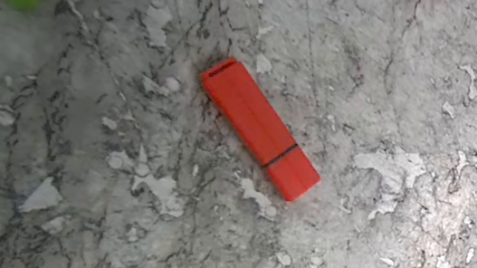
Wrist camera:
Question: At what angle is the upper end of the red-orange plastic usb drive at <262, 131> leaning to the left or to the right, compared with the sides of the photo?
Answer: left by 34 degrees

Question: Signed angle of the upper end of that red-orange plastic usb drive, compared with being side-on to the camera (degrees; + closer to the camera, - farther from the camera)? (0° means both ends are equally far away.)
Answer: 2

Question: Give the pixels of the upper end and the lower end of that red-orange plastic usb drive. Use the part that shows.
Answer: <216, 63> and <305, 194>

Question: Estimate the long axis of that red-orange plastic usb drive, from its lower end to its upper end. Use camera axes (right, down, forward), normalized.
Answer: [-0.55, -0.83, -0.01]

